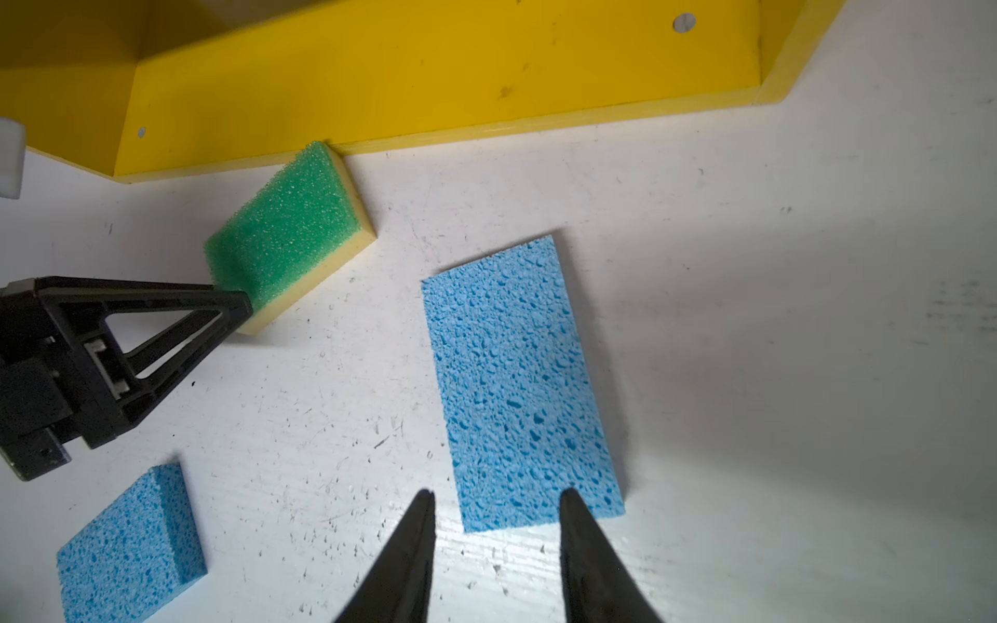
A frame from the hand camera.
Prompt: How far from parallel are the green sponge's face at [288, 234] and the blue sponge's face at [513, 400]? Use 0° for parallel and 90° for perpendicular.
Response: 3 deg

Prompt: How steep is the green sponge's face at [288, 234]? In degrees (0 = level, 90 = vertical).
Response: 3 deg

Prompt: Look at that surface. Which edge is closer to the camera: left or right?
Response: the right edge

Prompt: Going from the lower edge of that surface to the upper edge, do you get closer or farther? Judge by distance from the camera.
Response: farther

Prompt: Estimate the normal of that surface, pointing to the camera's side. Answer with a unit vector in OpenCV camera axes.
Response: [-0.30, -0.09, -0.95]

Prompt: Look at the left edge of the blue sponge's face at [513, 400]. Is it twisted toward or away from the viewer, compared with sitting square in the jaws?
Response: away from the viewer

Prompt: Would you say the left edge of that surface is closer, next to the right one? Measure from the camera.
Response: no

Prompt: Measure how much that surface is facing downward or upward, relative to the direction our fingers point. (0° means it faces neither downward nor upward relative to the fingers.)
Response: 36 deg upward

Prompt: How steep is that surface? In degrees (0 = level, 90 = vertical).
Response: 0 deg

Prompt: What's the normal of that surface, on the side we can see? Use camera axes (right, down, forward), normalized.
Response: [-0.32, -0.13, -0.94]

